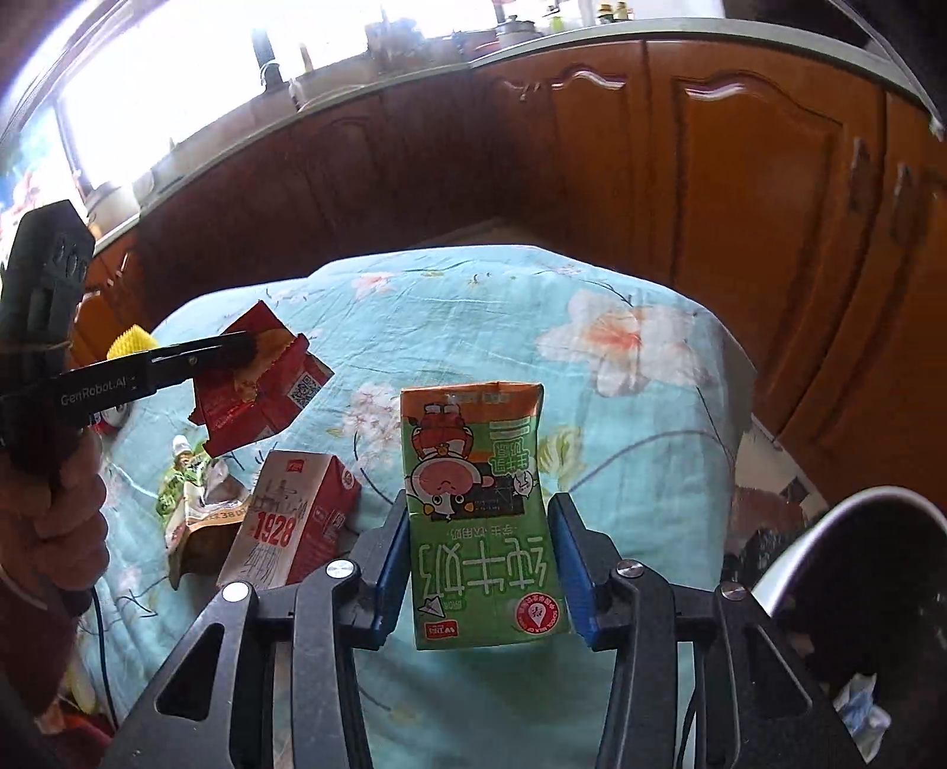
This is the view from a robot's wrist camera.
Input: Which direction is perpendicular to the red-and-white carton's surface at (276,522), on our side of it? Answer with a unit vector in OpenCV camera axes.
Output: (-0.23, -0.64, -0.73)
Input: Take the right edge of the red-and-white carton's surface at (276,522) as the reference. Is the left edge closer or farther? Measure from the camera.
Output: Farther.
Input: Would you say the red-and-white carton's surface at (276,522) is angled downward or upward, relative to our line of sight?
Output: Up.
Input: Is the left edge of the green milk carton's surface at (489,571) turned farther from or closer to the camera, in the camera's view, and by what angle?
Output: Closer by 3°.
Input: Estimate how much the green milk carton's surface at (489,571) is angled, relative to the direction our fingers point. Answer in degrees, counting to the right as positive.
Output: 2
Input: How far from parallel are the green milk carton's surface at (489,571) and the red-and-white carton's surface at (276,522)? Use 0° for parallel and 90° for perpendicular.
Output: 19°.
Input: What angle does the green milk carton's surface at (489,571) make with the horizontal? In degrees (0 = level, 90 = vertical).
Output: 20°.
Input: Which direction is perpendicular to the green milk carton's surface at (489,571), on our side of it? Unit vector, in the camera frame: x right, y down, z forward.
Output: (0.01, -0.47, -0.88)
